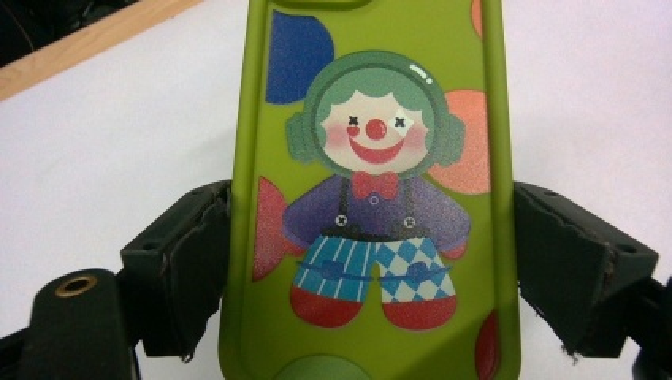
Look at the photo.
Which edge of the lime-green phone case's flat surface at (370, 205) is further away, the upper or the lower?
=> upper
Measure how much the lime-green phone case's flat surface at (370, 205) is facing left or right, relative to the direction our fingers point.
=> left by 1 degree
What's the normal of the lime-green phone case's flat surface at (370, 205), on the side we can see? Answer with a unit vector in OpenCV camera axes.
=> [-0.01, -0.18, -0.98]
